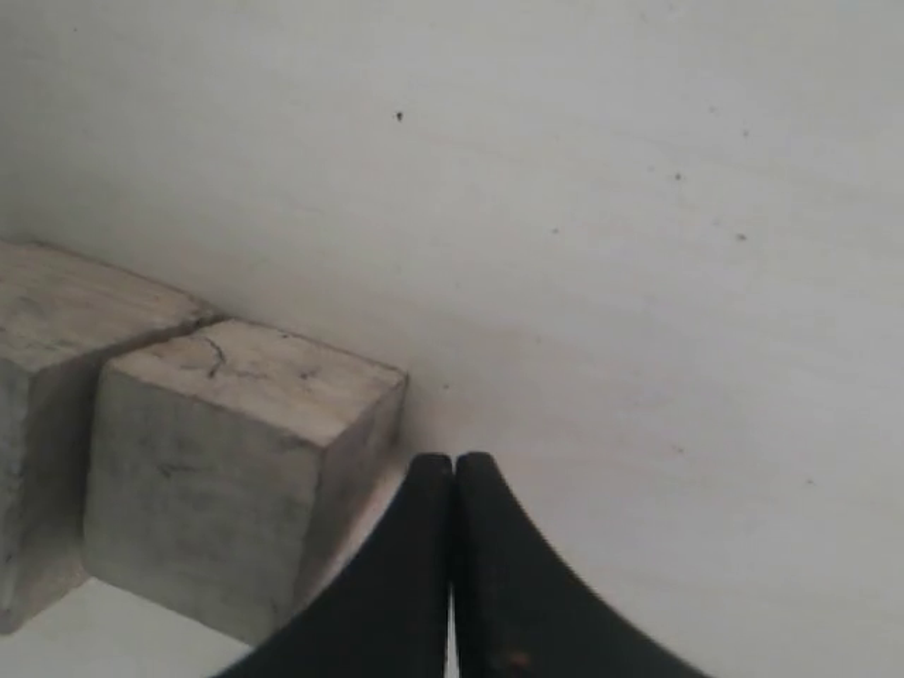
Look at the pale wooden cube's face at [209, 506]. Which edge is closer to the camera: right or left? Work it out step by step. Normal (right, down, forward): [-0.27, 0.21, -0.94]
Result: Right.
